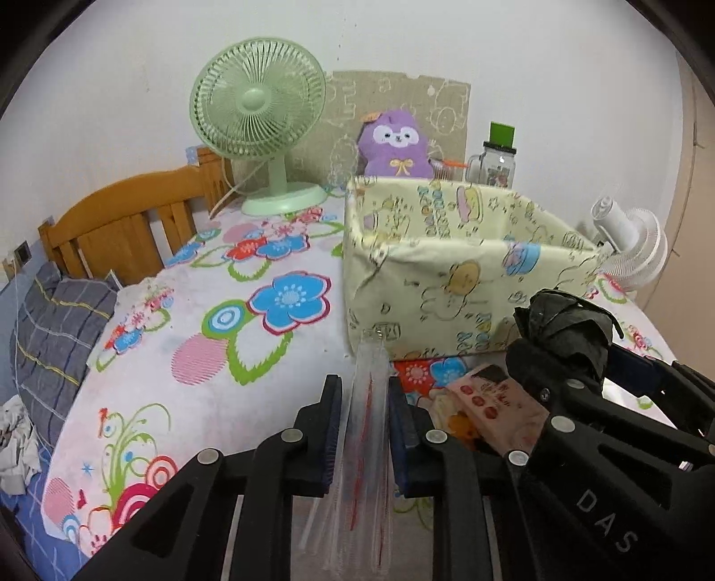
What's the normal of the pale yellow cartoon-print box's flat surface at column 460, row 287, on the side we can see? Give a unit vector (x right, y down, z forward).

x=0.09, y=0.60, z=-0.79

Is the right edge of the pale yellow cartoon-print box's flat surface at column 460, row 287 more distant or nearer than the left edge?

more distant

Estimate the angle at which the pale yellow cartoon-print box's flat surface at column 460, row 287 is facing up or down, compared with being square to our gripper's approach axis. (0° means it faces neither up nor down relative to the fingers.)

26 degrees down

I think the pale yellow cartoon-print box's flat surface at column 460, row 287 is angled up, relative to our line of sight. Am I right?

no

